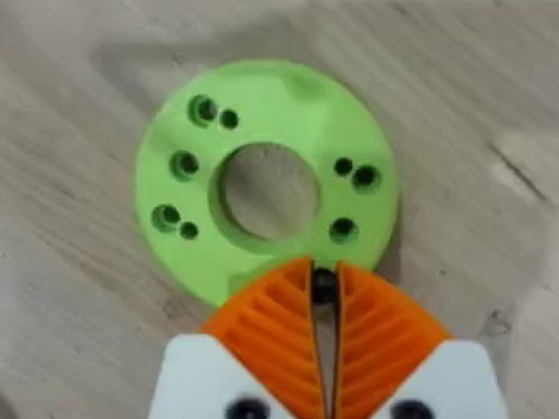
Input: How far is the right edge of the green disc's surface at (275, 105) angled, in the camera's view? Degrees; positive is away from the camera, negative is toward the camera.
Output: -6
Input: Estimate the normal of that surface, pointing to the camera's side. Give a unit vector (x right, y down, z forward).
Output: x=-0.09, y=0.18, z=-0.98
